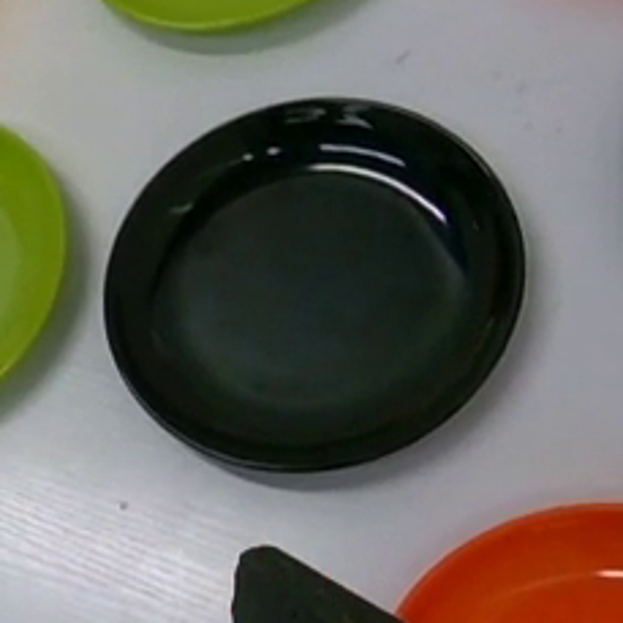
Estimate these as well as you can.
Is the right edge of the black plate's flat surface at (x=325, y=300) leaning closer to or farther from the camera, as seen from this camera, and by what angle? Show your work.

Normal (right, down, forward): (-0.11, -0.38, -0.92)
Result: 6 degrees closer

